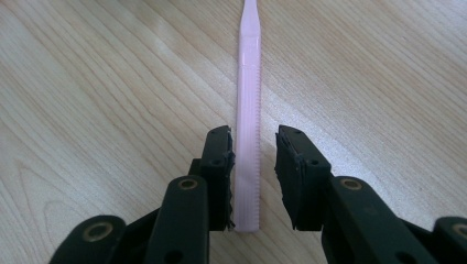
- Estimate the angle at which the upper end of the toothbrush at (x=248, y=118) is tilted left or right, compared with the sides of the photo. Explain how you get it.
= Ends: upper (x=250, y=0); lower (x=246, y=231)
Result: right by 1°
